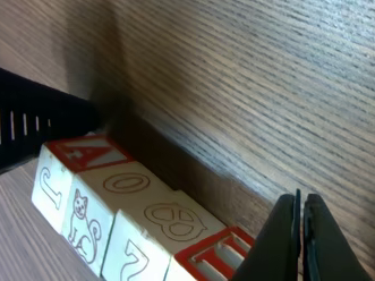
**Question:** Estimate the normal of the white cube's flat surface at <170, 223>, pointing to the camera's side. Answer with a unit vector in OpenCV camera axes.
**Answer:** x=0.18, y=-0.91, z=-0.37

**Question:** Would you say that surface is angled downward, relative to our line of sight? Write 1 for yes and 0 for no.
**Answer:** 0

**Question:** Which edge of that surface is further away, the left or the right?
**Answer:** Right

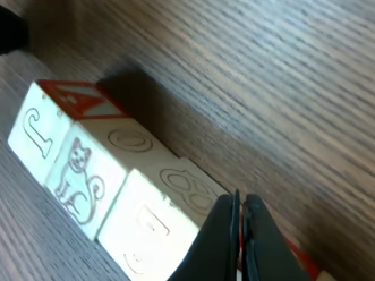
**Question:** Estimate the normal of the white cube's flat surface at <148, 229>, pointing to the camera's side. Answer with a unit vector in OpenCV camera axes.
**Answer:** x=-0.57, y=0.08, z=-0.82

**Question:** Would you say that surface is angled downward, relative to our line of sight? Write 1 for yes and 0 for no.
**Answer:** 1

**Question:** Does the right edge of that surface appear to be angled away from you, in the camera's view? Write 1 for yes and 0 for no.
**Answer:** 0

